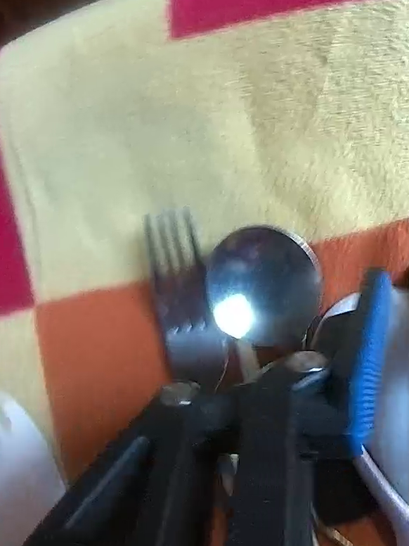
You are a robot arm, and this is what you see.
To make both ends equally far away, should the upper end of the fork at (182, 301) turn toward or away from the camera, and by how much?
Turn it 3 degrees toward the camera.
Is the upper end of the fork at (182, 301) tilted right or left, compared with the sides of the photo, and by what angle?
11 degrees left.
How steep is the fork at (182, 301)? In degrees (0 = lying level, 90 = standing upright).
9 degrees.
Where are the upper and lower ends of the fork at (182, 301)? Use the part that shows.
(167, 209) and (204, 392)
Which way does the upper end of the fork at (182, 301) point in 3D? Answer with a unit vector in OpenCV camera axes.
(-0.17, -0.98, 0.10)
